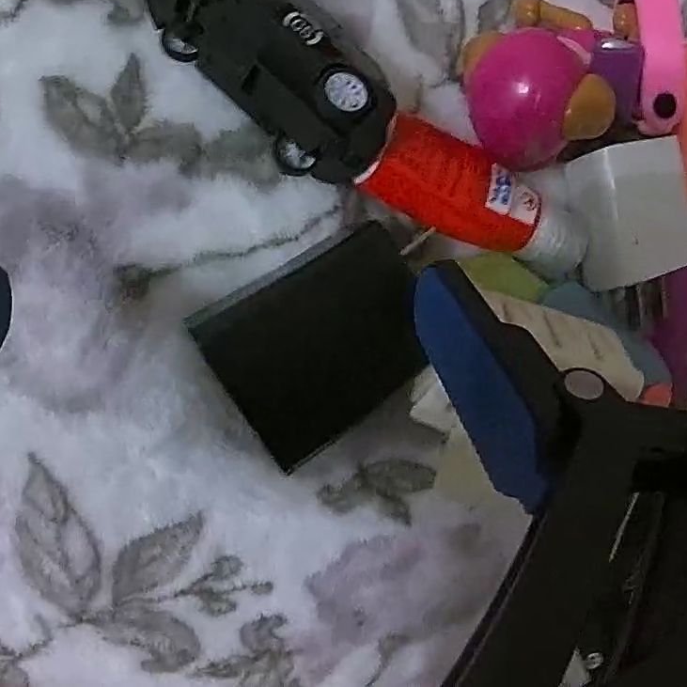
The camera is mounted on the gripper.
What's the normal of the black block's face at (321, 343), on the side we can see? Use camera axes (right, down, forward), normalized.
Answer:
(0.35, 0.07, -0.93)
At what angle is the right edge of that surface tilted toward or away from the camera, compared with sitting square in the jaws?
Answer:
7° away from the camera
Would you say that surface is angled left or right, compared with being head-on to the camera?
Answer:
Right
